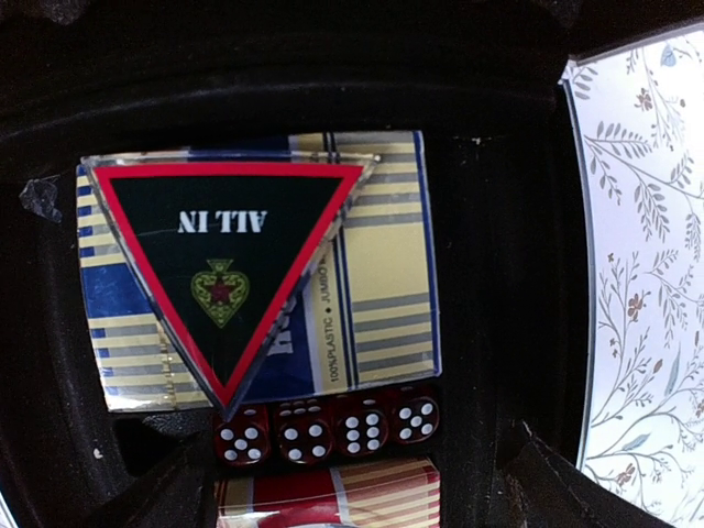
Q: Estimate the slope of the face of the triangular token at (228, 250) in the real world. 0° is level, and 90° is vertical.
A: 2°
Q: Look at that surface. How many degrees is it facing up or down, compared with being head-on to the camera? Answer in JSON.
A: {"direction": "none", "degrees": 0}
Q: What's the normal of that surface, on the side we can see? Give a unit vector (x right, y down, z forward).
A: (0.19, 0.03, -0.98)
